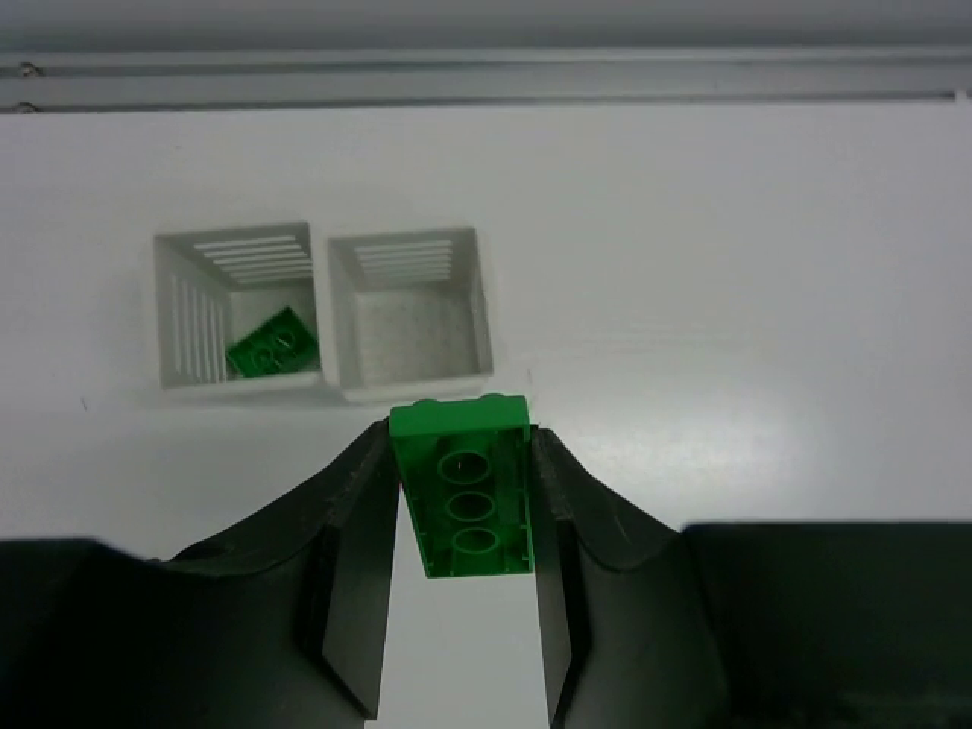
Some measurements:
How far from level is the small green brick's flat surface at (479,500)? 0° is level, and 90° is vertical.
46 degrees
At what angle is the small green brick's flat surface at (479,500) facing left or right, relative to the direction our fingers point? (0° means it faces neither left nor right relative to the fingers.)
right by 2 degrees
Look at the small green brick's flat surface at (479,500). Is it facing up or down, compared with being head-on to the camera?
down
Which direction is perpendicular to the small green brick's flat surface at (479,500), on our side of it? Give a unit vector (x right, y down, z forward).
[0.03, 0.61, -0.79]
